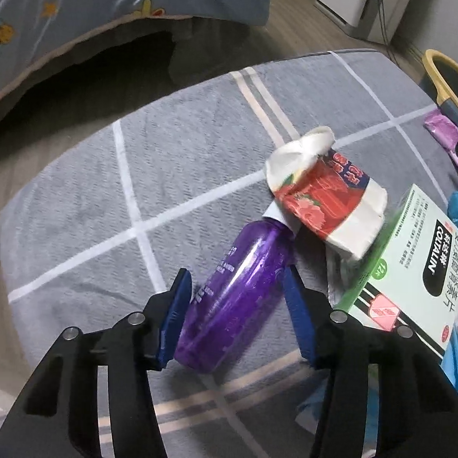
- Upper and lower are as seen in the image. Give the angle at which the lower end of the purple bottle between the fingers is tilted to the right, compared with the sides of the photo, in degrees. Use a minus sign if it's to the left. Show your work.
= Ends: lower x=186, y=367; upper x=288, y=209
Result: -33
